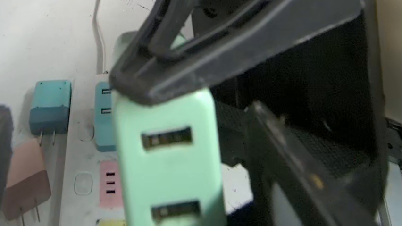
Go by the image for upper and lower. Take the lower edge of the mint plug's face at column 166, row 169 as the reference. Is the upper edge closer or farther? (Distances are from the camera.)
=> Closer
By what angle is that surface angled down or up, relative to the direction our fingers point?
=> Up by 22°
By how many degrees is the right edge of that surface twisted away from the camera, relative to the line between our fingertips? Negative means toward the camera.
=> -2
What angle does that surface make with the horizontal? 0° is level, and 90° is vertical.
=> 61°
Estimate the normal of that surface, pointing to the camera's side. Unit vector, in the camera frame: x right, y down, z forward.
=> [0.17, 0.53, -0.83]
